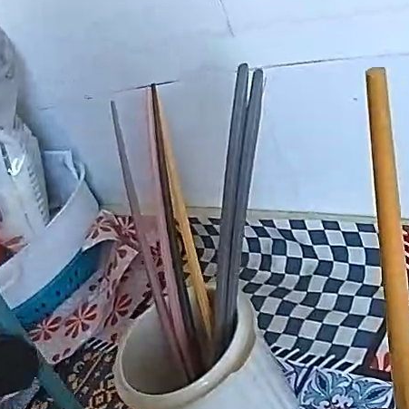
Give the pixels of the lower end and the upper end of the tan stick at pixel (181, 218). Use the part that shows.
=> (216, 349) and (155, 85)
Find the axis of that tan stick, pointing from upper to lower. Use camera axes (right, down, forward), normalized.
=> (0.24, 0.96, -0.12)
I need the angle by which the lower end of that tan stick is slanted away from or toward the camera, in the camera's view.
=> 6 degrees toward
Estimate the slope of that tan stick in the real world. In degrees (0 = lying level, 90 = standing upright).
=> 52 degrees
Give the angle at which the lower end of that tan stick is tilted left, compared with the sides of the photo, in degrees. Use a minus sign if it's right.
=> -13
